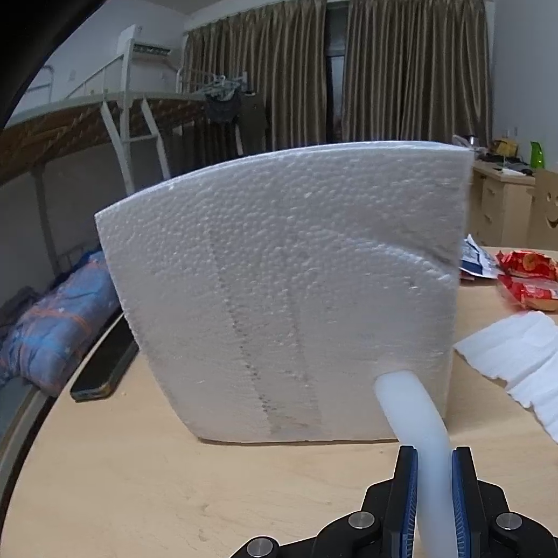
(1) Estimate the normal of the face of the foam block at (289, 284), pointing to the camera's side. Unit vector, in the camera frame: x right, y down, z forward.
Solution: [-0.24, 0.43, -0.87]
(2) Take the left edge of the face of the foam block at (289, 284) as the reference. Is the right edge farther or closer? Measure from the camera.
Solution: closer
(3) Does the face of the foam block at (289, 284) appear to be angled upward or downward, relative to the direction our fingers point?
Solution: down
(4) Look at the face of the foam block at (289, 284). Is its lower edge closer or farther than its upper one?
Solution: farther
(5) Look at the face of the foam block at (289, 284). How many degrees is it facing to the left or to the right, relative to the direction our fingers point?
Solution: right by 9 degrees
